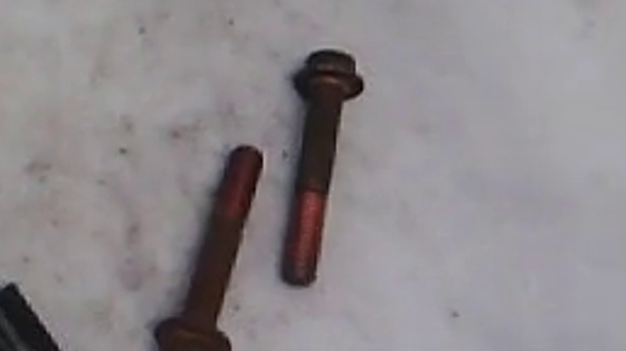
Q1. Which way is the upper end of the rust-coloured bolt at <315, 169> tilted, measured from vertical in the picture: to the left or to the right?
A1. Right

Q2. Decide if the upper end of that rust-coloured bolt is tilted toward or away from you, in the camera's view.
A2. Away

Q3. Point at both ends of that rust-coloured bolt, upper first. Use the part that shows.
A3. <334, 51> and <296, 286>

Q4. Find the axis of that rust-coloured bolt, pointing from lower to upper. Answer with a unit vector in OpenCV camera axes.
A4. (0.13, -0.88, 0.46)

